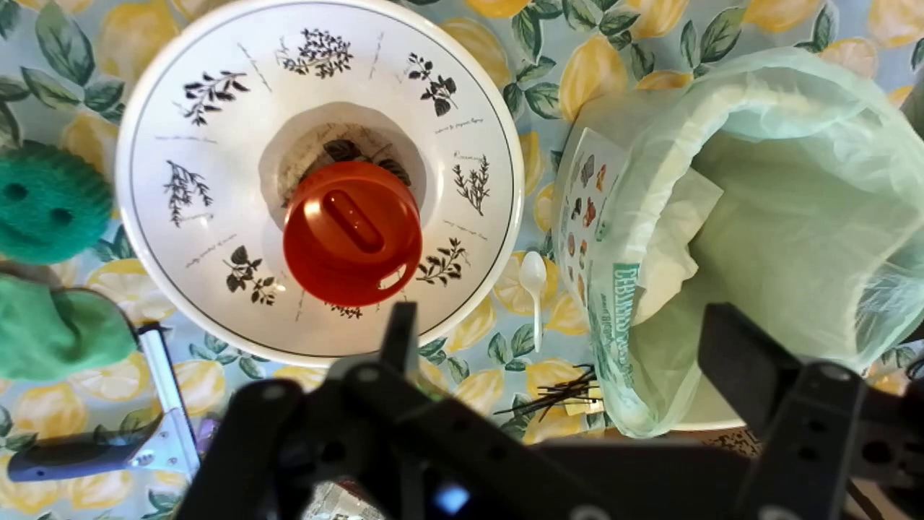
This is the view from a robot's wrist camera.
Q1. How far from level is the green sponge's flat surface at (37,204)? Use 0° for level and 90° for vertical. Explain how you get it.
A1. Normal (right, down, forward): [0.18, 0.45, -0.88]
Up: [0.18, 0.42, -0.89]
Result: 2 degrees

